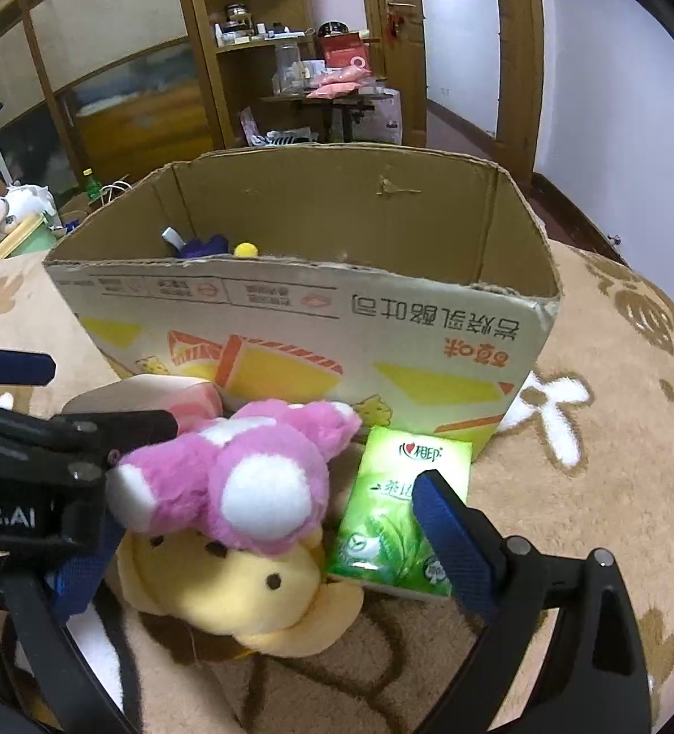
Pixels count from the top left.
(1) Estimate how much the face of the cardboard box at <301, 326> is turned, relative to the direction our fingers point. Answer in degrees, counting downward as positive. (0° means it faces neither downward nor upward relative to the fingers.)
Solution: 41
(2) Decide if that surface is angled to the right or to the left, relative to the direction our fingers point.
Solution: Left.
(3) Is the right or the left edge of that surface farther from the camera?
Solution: Left.
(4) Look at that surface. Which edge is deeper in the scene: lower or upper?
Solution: Lower.
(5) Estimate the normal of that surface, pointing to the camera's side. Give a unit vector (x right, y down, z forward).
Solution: (-0.24, 0.77, -0.60)
